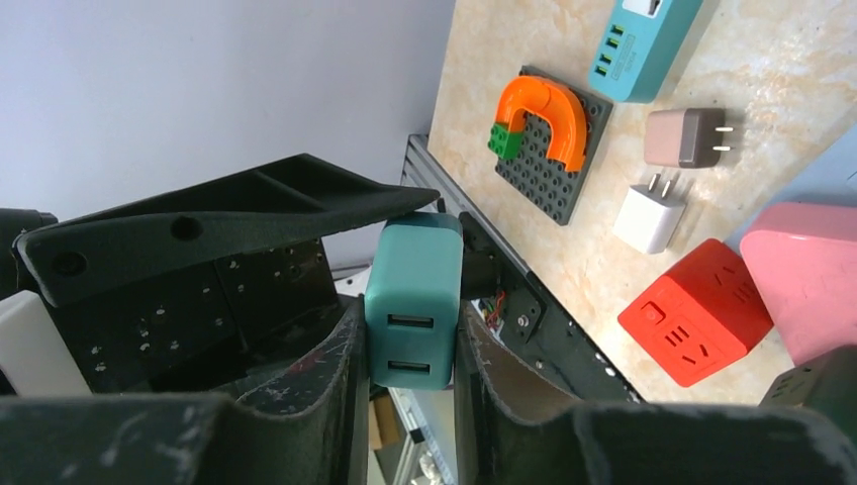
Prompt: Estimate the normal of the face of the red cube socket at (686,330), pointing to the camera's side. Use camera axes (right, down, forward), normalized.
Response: x=-0.79, y=0.37, z=-0.49

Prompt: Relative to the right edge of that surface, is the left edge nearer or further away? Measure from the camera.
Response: Further away.

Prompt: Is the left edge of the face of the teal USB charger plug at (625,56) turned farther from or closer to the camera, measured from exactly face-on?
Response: Farther.

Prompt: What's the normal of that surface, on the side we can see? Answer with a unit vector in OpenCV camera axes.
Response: x=-0.90, y=0.12, z=-0.43

